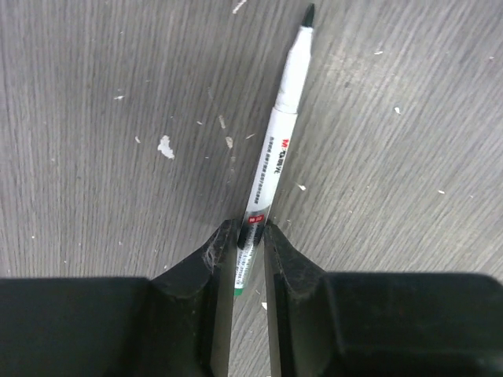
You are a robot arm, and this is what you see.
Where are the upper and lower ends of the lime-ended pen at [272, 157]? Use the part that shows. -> [313, 4] and [235, 295]
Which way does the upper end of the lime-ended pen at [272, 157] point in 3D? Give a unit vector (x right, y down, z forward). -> x=0.22, y=-0.88, z=-0.42
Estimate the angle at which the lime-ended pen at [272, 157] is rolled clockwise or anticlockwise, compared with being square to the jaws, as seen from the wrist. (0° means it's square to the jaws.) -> 13° clockwise
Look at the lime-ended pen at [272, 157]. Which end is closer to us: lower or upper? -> The upper end
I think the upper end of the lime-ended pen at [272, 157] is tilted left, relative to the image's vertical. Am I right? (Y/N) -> N
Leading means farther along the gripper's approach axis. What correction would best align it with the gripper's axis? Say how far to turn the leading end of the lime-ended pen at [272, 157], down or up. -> Turn it 65° down
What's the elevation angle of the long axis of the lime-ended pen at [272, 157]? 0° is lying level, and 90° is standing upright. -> 4°
